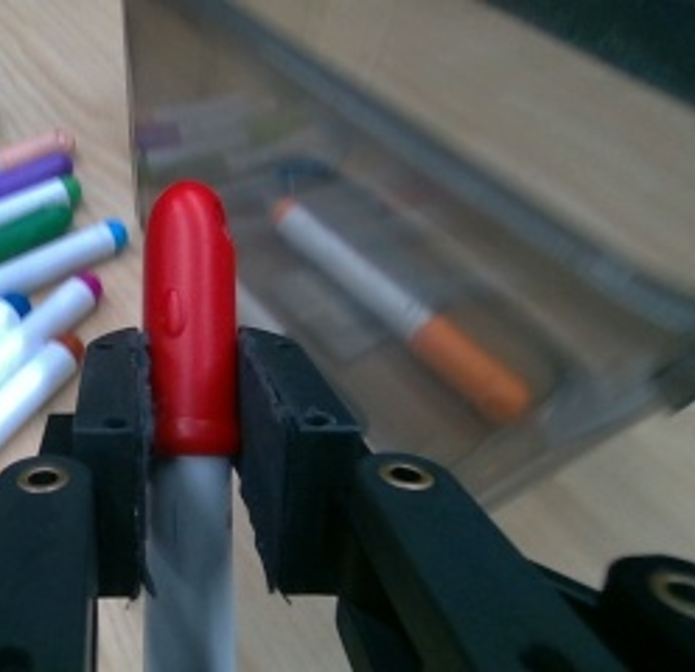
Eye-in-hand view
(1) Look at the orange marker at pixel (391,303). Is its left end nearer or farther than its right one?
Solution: farther
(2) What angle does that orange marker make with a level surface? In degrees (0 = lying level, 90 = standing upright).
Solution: 1 degree
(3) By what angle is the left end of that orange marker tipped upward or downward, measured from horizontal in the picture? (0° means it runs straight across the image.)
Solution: 39 degrees upward
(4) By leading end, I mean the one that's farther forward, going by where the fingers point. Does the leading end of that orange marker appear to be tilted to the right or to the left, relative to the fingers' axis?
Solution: to the left
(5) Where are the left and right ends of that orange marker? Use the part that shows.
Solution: (274,207) and (523,411)
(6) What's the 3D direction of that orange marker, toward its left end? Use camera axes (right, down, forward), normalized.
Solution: x=-0.70, y=-0.66, z=0.26
